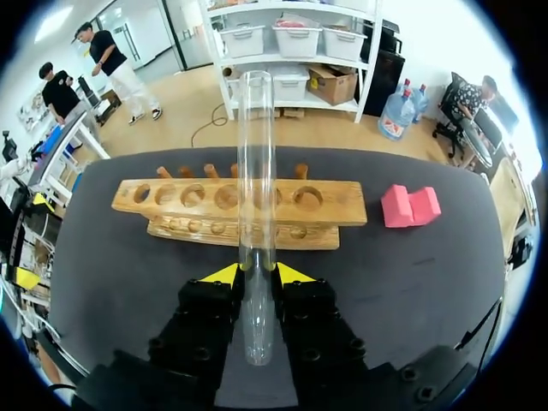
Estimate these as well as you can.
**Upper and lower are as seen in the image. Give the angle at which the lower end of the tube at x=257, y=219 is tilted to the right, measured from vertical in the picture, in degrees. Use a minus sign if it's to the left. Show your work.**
Ends: lower x=258, y=365; upper x=258, y=71
Result: 0

